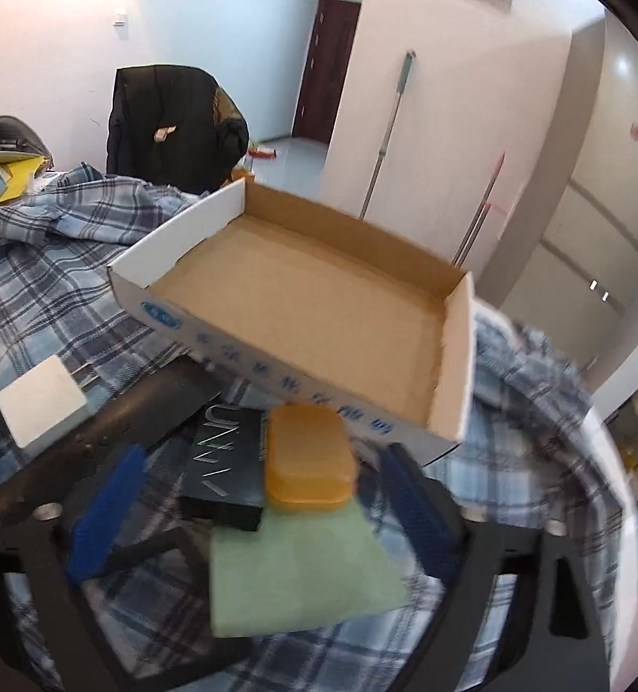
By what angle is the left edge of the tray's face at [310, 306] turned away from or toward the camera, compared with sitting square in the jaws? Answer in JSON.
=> {"direction": "toward", "degrees": 7}
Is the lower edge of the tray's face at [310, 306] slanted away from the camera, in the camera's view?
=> No
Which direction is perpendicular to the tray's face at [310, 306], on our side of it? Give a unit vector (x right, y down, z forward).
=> x=0.26, y=-0.62, z=-0.74
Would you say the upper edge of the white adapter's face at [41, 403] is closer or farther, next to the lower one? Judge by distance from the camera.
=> Farther
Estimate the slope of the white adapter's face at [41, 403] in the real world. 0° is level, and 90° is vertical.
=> 2 deg
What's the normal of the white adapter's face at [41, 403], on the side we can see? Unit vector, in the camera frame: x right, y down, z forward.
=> x=0.29, y=-0.65, z=-0.70
